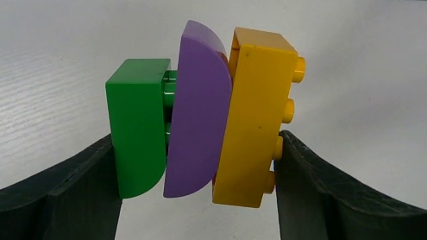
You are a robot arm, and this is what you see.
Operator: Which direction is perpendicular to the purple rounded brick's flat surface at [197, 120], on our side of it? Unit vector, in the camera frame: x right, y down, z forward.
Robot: x=0.02, y=0.40, z=-0.92
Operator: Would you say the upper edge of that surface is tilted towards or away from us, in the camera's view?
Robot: towards
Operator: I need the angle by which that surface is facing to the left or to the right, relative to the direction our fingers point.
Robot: right by 1°
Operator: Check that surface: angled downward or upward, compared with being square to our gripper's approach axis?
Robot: up
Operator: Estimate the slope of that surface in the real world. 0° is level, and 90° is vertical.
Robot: 36°
